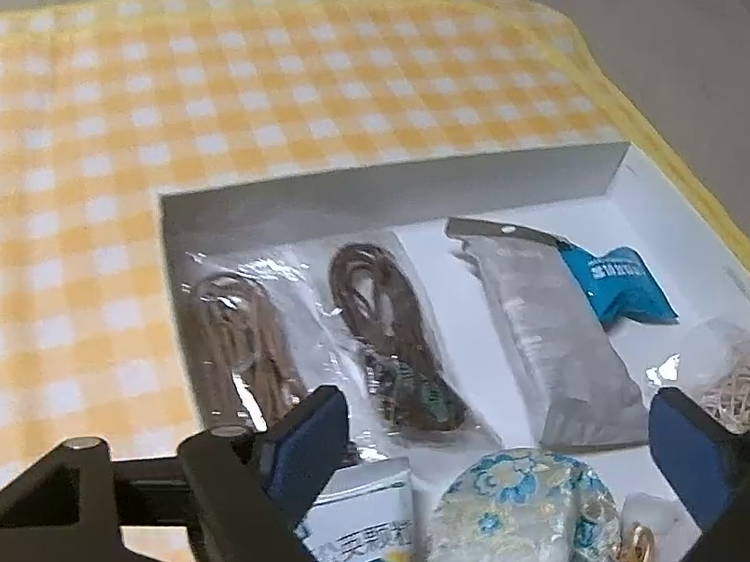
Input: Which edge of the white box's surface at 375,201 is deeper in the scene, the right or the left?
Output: the right edge
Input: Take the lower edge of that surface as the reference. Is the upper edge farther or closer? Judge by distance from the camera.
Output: closer
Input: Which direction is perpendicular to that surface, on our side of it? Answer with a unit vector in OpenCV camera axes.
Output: x=0.36, y=0.64, z=-0.68
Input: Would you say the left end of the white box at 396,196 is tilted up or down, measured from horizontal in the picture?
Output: down
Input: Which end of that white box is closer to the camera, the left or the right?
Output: the left end
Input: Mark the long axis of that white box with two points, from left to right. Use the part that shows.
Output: 161,233 and 632,163
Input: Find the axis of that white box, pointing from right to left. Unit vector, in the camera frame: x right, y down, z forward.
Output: x=-0.93, y=0.19, z=-0.32
